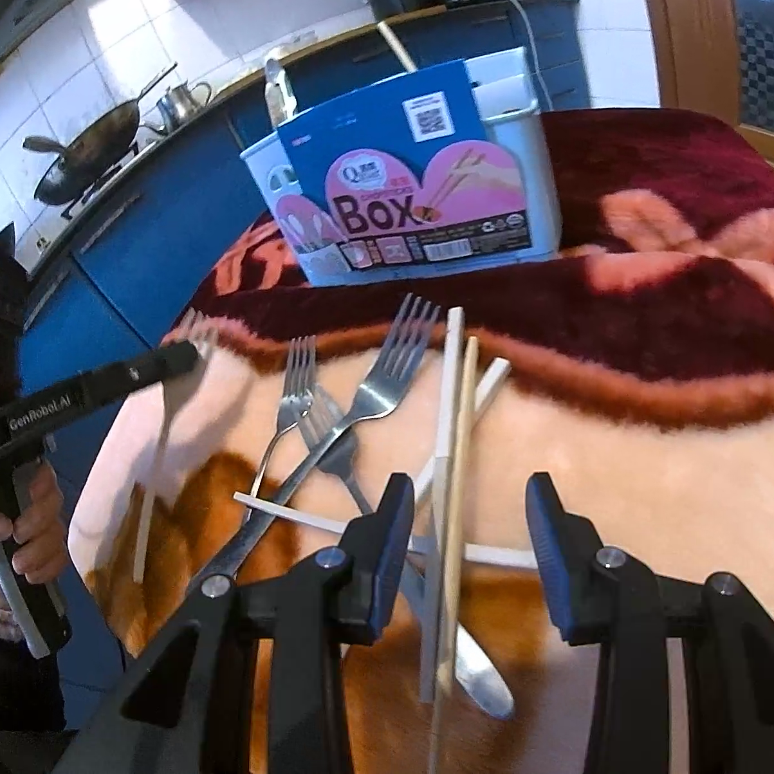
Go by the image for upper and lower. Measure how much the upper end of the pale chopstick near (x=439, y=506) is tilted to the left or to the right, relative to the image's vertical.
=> 5° right
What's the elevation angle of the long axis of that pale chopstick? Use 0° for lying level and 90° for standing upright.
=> 5°
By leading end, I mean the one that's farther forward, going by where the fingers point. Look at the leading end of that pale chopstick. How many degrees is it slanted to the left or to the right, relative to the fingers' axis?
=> 3° right
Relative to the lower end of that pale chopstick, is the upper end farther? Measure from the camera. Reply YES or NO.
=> YES
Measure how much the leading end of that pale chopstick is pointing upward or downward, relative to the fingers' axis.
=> 34° up
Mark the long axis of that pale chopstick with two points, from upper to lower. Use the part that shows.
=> (x=458, y=307) and (x=424, y=702)
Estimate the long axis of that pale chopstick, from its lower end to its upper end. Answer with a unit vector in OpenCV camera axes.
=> (0.17, -0.75, 0.63)
